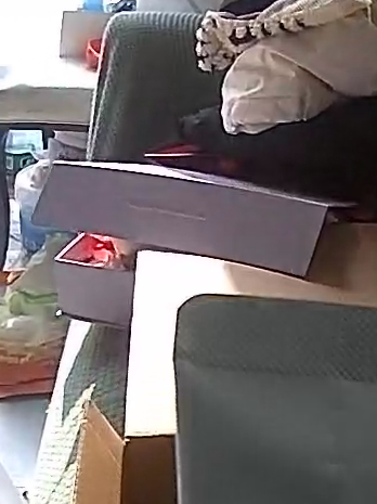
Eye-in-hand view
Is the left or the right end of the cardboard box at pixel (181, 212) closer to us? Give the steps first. Ends: right (324, 245); left (37, 188)
Axis, left to right (right, down, forward): (0.91, 0.22, -0.35)
Result: The right end.
